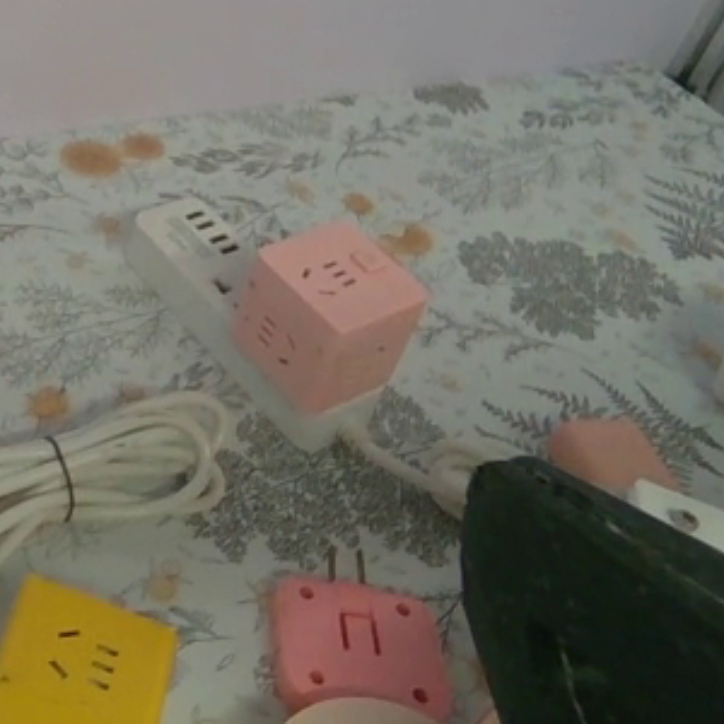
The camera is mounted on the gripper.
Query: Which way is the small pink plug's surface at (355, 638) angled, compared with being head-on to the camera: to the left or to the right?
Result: Right.
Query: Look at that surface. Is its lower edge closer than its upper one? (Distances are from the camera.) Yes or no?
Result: Yes.
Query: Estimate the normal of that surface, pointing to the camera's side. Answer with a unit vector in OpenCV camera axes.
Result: (0.31, -0.65, -0.70)
